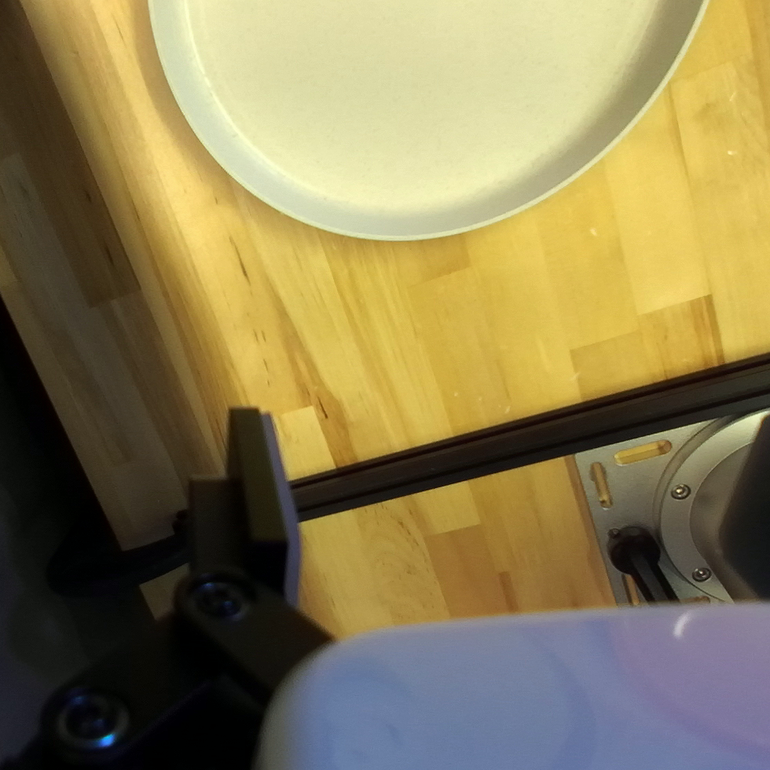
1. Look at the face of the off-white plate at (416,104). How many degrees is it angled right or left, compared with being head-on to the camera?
4° right
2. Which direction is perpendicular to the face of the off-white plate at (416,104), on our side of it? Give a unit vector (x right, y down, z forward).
(0.04, 0.35, -0.94)
